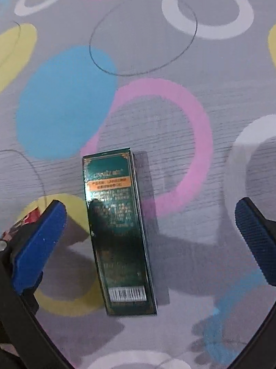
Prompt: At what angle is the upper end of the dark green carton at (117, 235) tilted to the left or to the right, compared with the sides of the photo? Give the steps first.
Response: Ends: upper (108, 150); lower (132, 319)
Result: to the left by 8°

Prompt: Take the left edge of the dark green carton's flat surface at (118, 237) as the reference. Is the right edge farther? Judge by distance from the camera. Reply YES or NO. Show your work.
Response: Normal (right, down, forward): [-0.15, -0.06, -0.99]
Result: NO

